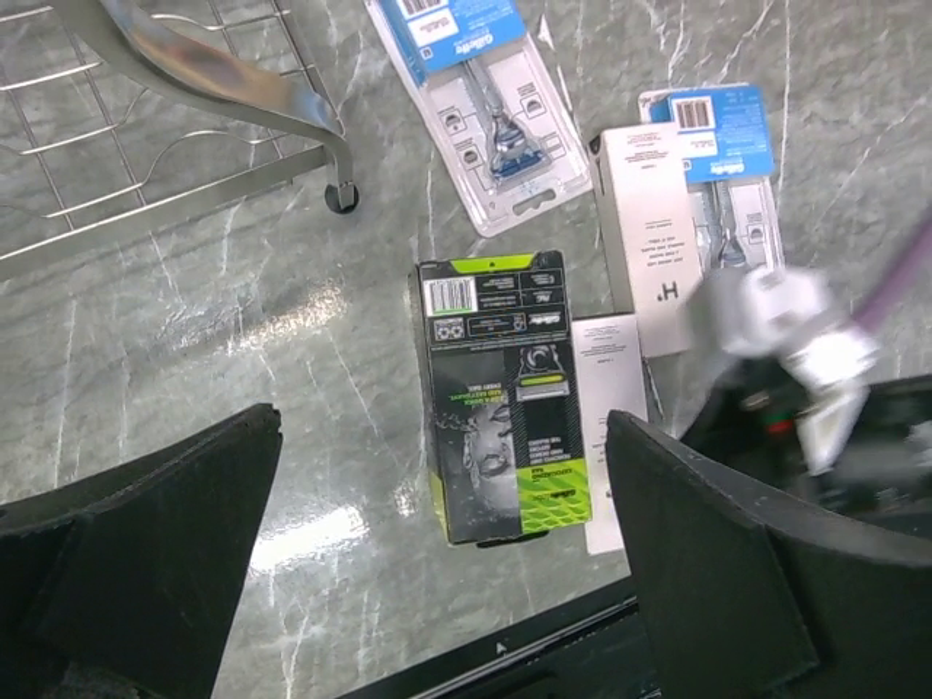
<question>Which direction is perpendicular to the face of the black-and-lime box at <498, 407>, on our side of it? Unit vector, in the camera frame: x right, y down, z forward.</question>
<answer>(0.19, -0.01, -0.98)</answer>
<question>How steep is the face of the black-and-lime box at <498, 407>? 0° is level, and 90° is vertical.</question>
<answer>0°</answer>
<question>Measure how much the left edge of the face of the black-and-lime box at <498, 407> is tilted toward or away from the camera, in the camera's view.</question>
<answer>toward the camera by 14°</answer>
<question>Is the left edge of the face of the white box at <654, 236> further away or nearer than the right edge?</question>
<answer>nearer</answer>
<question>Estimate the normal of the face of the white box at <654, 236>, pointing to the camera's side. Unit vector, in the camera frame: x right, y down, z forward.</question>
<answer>(0.16, -0.02, -0.99)</answer>
